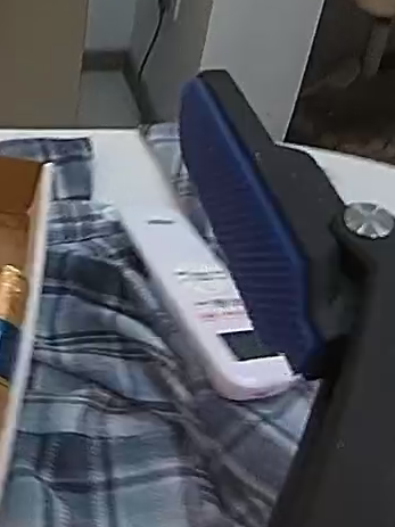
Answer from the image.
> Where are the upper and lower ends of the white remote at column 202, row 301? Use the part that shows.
column 140, row 198 and column 263, row 402
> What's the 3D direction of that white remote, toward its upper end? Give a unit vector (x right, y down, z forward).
x=-0.38, y=-0.61, z=0.70
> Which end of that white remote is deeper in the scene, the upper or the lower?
Upper
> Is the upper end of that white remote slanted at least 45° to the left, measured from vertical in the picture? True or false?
False
